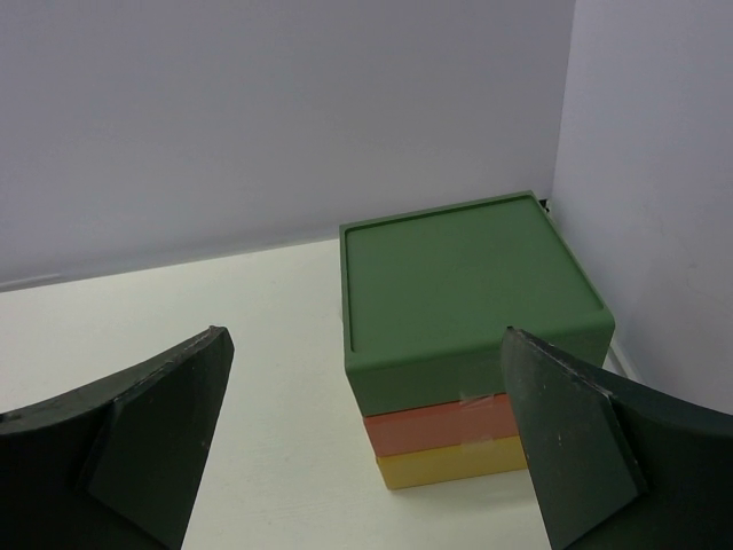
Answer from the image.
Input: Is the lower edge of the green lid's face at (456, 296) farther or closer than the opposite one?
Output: Closer.
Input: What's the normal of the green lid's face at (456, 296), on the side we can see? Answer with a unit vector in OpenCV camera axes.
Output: x=-0.18, y=-0.73, z=-0.66
